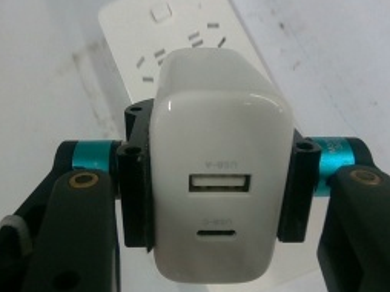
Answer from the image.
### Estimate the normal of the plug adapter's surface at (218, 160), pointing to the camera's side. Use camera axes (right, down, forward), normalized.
(0.03, 0.41, -0.91)

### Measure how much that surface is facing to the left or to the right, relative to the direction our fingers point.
To the left by 1°.

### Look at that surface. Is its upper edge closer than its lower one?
Yep.

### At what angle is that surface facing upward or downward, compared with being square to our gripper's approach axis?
Downward by 6°.

